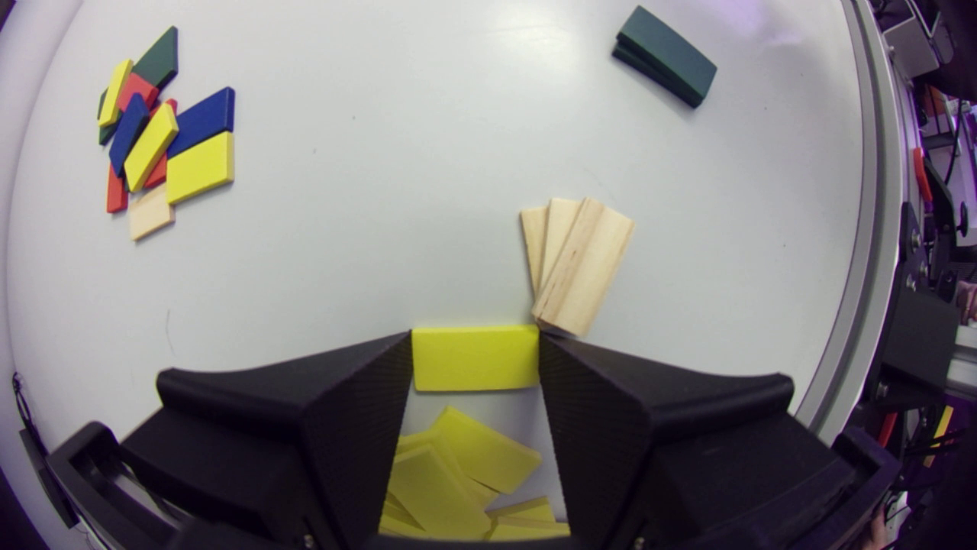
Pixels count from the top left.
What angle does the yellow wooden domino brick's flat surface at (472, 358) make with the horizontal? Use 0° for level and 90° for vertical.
1 degree
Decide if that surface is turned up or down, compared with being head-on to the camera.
down
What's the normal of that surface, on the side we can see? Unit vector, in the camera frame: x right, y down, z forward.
x=0.02, y=0.09, z=-1.00
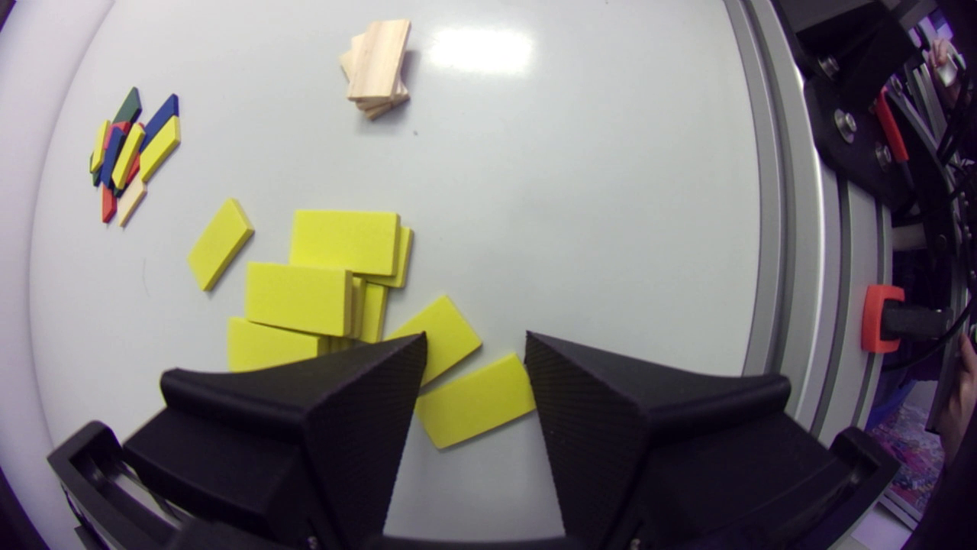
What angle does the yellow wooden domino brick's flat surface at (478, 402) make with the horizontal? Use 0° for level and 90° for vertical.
1 degree
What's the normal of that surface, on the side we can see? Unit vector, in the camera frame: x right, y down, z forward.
x=-0.05, y=-0.01, z=-1.00
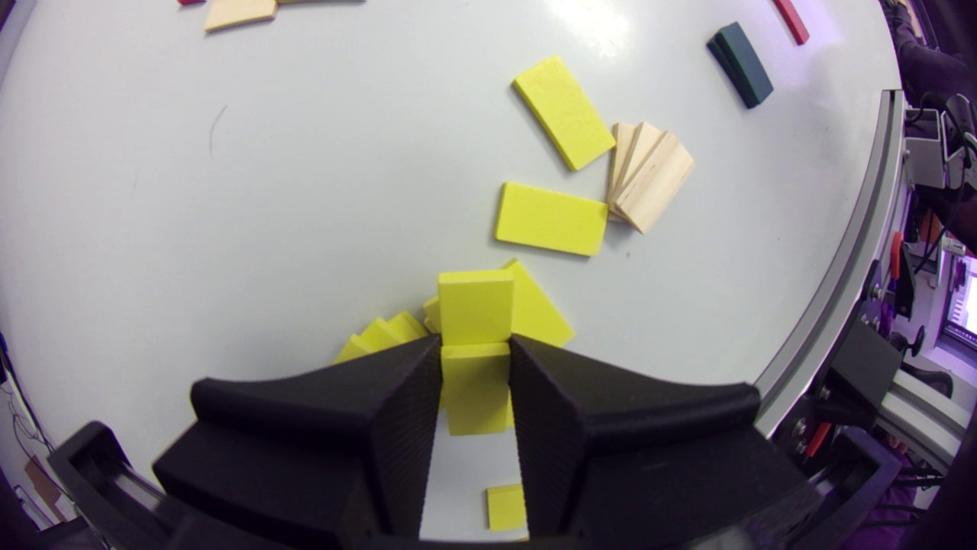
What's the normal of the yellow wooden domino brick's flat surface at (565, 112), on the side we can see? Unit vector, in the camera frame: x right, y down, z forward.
x=0.12, y=0.25, z=-0.96
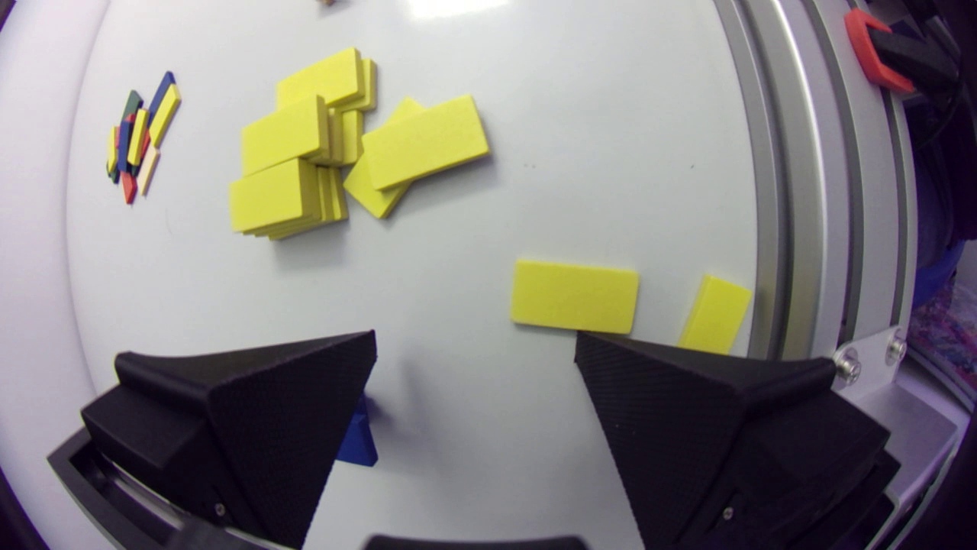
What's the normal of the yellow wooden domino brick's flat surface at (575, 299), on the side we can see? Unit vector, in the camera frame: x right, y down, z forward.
x=-0.17, y=0.17, z=-0.97
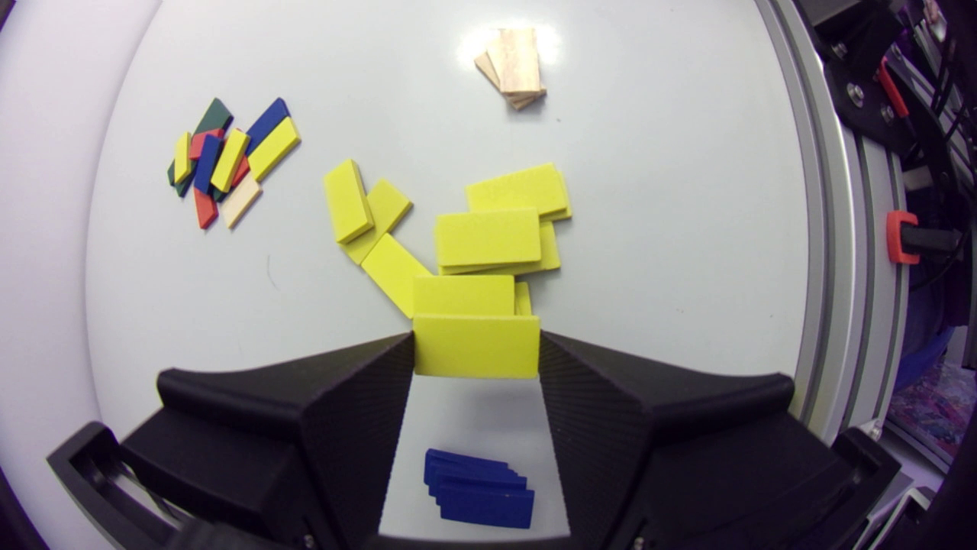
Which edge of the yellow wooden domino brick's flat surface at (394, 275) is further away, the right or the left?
the left edge
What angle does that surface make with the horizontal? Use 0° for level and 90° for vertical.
1 degree
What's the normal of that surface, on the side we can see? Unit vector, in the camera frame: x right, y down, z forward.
x=-0.18, y=-0.01, z=-0.98
